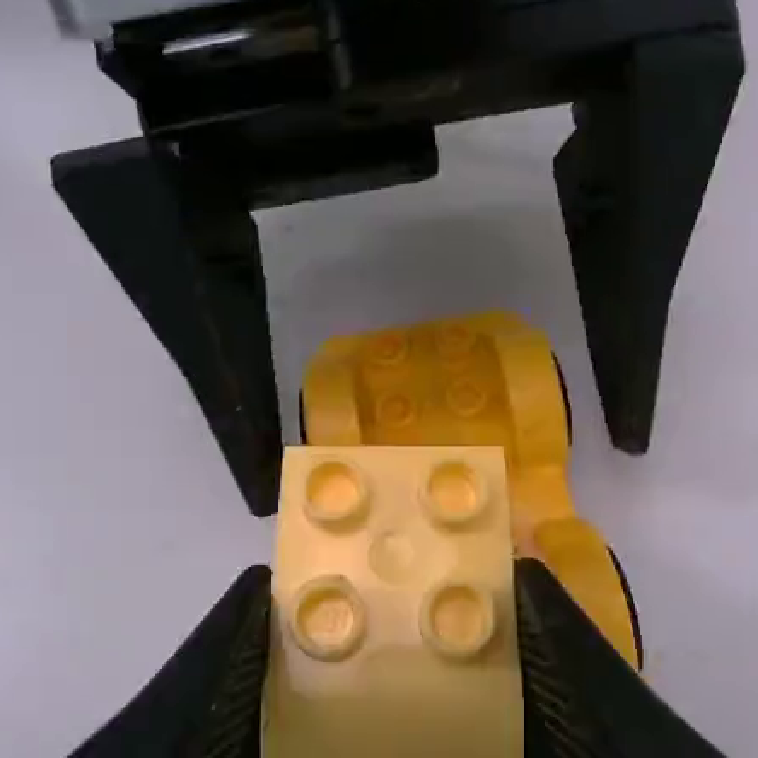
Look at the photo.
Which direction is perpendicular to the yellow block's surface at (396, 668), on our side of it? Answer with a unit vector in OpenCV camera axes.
x=-0.04, y=-0.35, z=-0.93
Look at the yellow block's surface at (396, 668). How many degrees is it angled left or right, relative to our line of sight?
1° left
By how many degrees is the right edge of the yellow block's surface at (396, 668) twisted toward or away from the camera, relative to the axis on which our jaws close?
0°
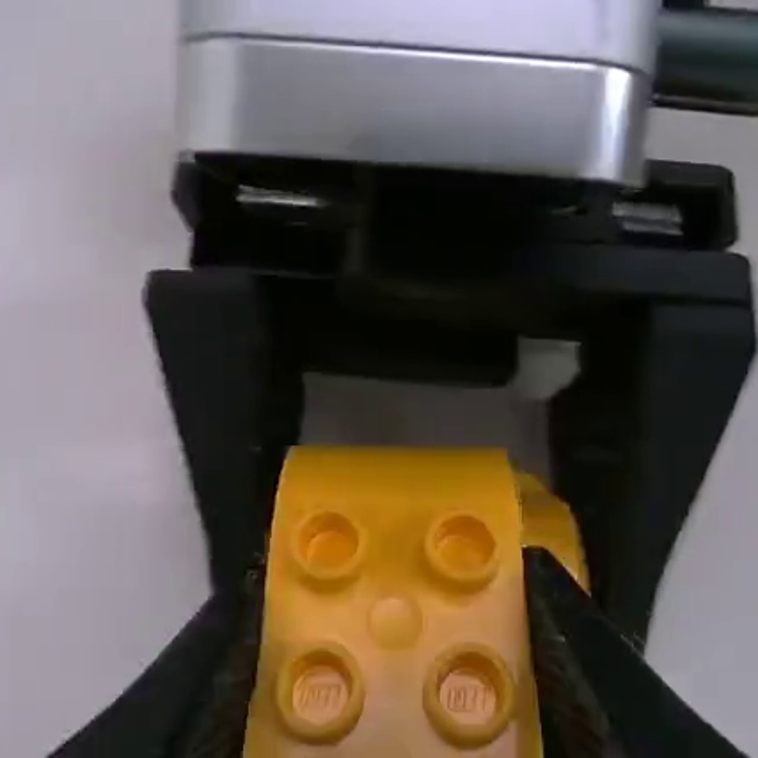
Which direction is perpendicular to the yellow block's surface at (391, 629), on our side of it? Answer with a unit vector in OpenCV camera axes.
x=0.01, y=-0.57, z=-0.82
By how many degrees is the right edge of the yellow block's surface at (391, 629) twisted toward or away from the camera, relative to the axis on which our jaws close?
2° away from the camera
